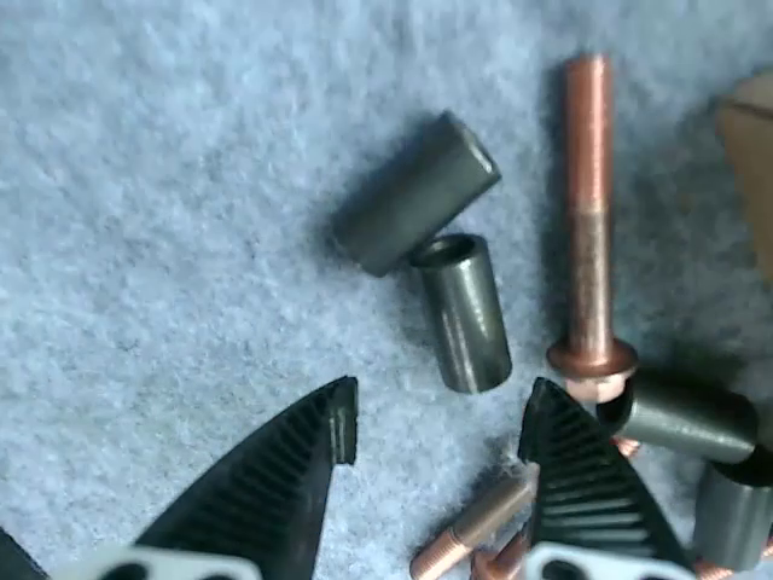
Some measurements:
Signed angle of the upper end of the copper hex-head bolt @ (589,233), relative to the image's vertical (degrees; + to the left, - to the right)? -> -1
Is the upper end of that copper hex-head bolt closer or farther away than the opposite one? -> closer
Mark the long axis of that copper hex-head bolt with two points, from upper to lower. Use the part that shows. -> (591,55) and (588,399)
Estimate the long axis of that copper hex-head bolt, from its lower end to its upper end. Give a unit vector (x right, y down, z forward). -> x=-0.15, y=-0.90, z=-0.41
